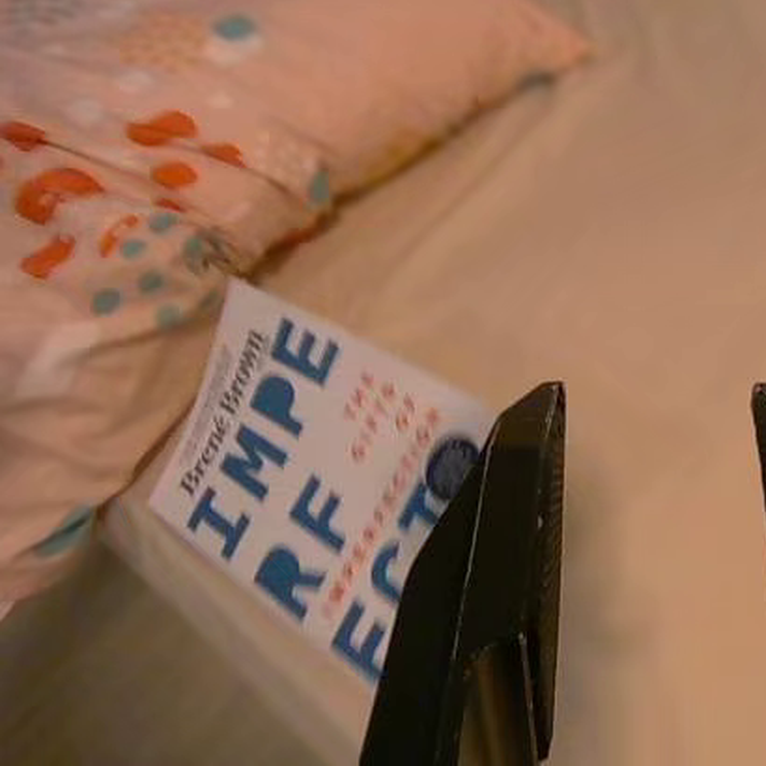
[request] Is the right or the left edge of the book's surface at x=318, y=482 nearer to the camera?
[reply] Right
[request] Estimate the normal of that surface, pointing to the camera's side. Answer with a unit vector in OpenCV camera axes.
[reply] (-0.62, -0.18, -0.76)
